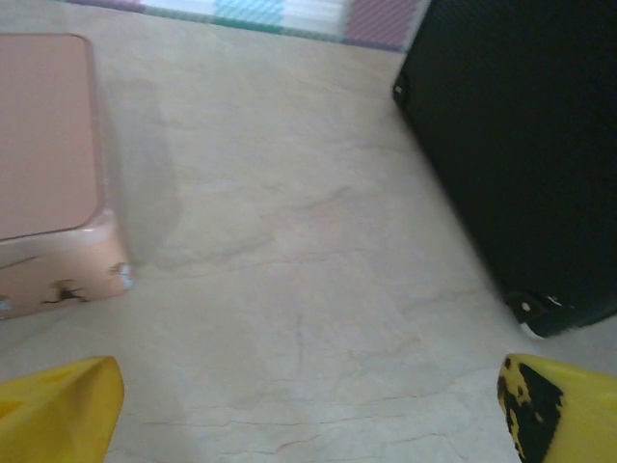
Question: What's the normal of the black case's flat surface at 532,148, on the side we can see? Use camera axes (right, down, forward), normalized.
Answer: [-0.95, 0.15, -0.28]

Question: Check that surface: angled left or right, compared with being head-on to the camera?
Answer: Left

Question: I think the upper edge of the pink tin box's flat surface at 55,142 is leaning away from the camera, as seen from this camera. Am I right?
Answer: Yes

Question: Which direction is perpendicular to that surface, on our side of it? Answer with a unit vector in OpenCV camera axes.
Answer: [0.16, -0.52, -0.84]

